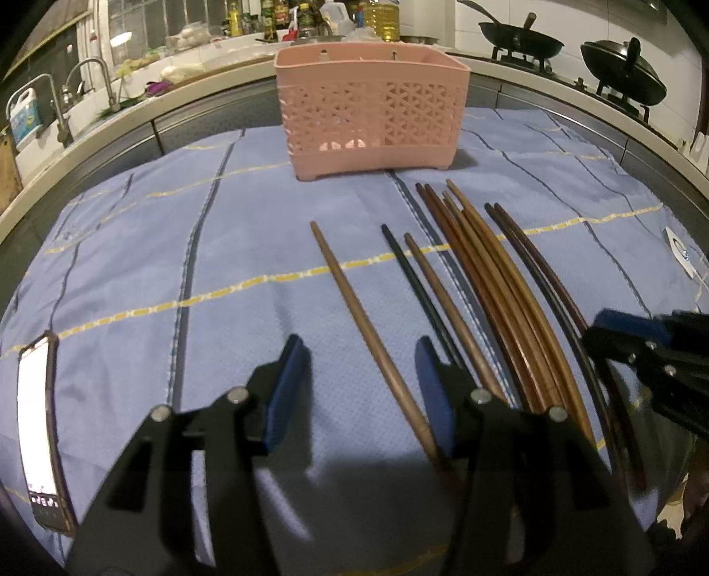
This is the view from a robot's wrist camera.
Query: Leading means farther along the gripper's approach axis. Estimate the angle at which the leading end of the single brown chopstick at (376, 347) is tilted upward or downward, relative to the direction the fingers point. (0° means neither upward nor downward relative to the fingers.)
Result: 36° up.
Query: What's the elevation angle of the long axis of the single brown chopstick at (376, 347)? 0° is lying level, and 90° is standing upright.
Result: 1°.
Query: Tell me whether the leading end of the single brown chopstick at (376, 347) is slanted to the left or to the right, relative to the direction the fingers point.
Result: Left.
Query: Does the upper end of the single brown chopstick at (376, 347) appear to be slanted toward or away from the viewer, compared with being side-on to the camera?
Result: Away.
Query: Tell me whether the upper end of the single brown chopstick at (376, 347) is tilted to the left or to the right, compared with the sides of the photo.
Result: Left.
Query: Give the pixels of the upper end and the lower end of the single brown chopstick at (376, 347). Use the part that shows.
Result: (311, 222) and (443, 469)
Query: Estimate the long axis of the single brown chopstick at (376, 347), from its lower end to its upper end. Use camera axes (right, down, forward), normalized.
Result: x=-0.40, y=-0.73, z=0.56
